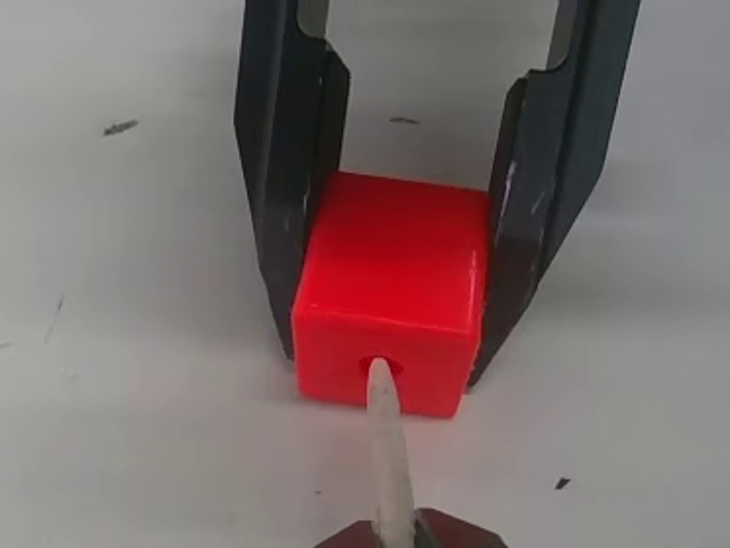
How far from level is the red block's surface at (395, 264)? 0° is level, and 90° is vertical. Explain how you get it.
Normal (right, down, forward): (0.03, -0.56, -0.82)
Up: (0.01, -0.59, -0.80)
Result: 2 degrees
